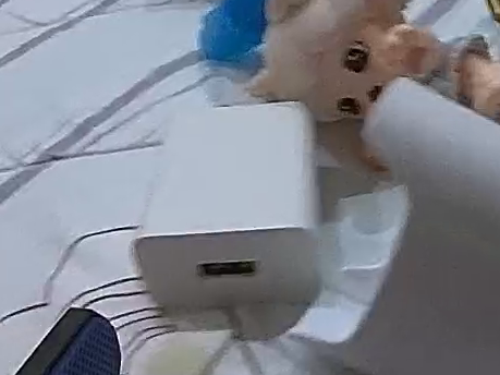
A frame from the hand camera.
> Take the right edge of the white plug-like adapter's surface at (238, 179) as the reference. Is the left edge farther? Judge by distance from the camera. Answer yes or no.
yes
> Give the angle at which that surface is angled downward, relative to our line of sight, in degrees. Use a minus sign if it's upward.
-51
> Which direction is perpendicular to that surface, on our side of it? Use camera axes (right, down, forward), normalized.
[-0.14, -0.76, -0.63]
